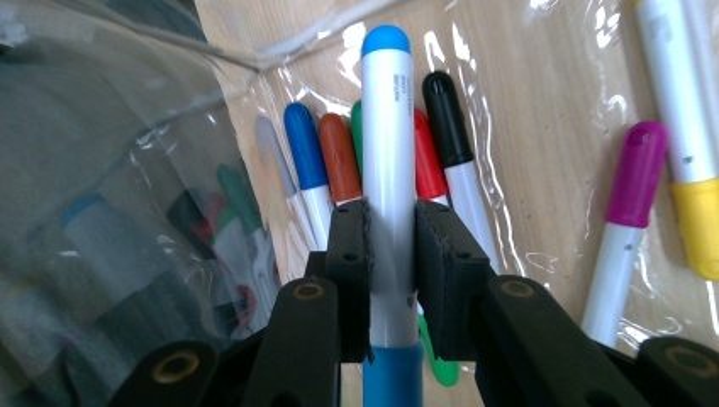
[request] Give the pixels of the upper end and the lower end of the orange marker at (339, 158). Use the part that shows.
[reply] (329, 113) and (349, 202)
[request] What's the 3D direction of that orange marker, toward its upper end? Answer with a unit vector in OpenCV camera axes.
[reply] (-0.22, -0.97, -0.06)
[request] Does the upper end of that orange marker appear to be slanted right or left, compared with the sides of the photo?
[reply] Left
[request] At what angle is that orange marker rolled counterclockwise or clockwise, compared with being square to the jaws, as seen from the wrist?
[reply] 14 degrees counterclockwise
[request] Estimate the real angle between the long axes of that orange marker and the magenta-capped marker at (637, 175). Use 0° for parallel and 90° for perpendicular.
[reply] 23 degrees
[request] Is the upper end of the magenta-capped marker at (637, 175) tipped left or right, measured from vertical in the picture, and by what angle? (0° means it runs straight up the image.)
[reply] 15 degrees right
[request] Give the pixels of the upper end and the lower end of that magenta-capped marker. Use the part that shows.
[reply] (651, 122) and (624, 224)
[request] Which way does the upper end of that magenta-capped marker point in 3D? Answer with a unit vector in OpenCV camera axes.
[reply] (0.17, -0.98, -0.12)
